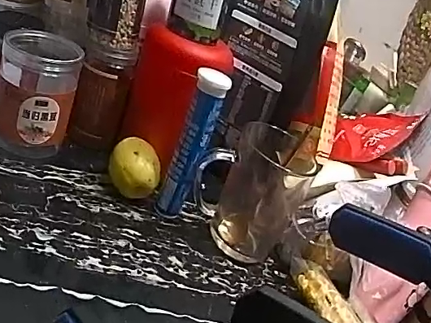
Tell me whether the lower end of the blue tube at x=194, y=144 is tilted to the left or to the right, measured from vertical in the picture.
To the left

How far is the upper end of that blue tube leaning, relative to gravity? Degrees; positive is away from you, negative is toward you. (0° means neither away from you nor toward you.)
0

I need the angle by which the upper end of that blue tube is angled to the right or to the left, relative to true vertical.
To the left by 1 degree

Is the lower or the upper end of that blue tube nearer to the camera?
The upper end

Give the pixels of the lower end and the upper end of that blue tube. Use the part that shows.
x=164, y=216 and x=218, y=70

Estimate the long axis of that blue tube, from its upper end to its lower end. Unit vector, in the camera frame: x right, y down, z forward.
[-0.38, 0.83, 0.41]

